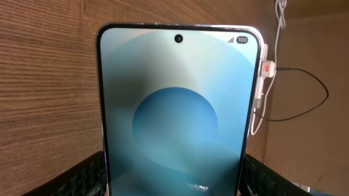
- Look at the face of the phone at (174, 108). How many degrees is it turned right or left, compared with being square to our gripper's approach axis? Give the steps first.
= Normal (right, down, forward): x=0.00, y=0.22, z=-0.97
Fingers: x=0.01, y=-0.44, z=0.90
Result: 0°
